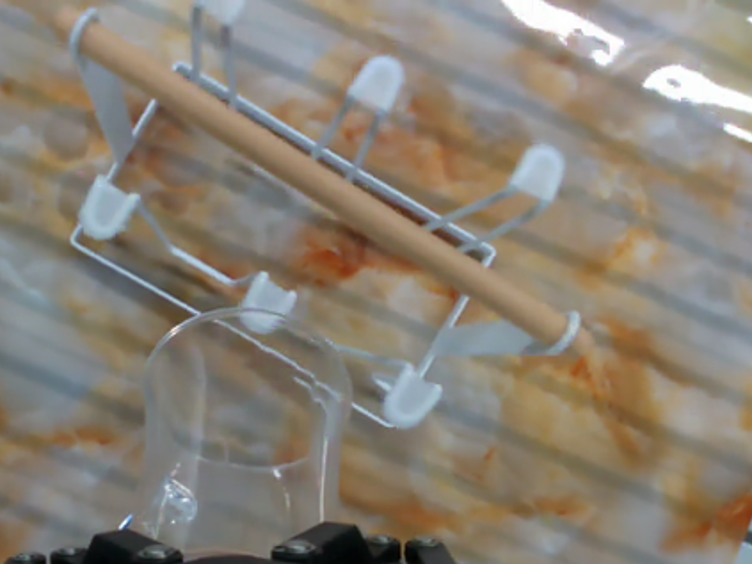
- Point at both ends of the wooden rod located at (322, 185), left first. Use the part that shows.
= (82, 33) and (562, 335)
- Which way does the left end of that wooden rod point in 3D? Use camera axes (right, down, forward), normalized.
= (-0.84, -0.54, -0.12)
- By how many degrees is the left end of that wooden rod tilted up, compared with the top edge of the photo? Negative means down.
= 32
